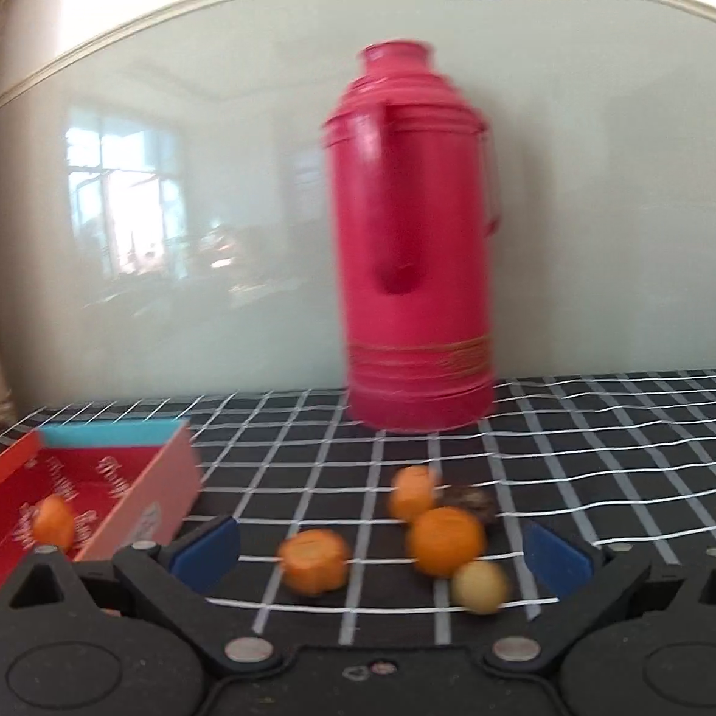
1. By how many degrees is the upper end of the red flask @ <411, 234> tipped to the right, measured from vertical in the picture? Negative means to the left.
-4
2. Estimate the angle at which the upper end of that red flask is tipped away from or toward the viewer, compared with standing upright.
2° toward
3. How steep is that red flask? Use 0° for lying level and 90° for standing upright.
88°
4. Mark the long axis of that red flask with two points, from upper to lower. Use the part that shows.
<394, 40> and <423, 432>
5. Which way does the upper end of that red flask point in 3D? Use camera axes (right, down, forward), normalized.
[-0.10, -0.94, -0.32]
